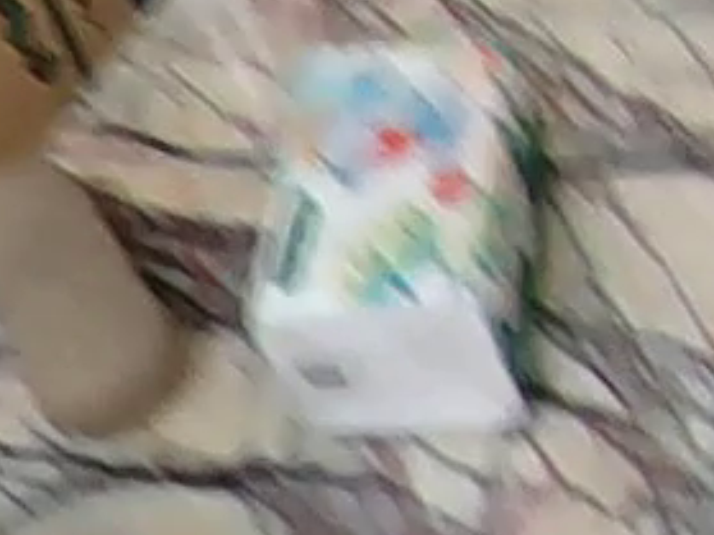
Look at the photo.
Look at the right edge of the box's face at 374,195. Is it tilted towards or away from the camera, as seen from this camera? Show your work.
Normal (right, down, forward): (-0.37, -0.71, -0.60)
Result: Towards the camera.

